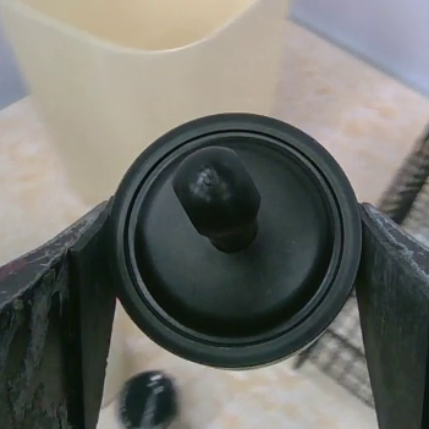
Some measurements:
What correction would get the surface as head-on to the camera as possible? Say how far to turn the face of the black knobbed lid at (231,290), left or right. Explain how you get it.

Normal (right, down, forward): [-0.06, -0.16, -0.98]
Result: turn it 2° right

